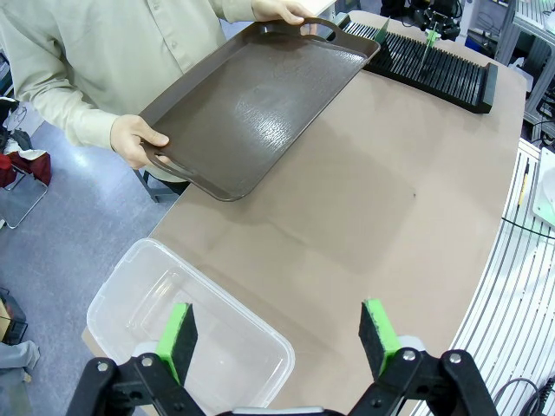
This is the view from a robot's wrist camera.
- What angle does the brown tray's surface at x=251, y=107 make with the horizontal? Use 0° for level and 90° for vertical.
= 2 degrees
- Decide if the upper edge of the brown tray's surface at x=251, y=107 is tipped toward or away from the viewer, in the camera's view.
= away
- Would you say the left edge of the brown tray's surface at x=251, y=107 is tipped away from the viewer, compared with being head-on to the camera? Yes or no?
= yes
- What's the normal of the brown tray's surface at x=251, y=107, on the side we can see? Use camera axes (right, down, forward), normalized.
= x=-0.18, y=-0.45, z=-0.88
